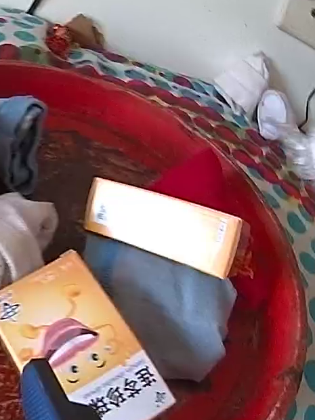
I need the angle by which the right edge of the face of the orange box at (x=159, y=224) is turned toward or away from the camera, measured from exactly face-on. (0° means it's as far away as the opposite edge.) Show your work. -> Normal (right, down, forward): (-0.35, -0.06, -0.94)
Result: toward by 20°
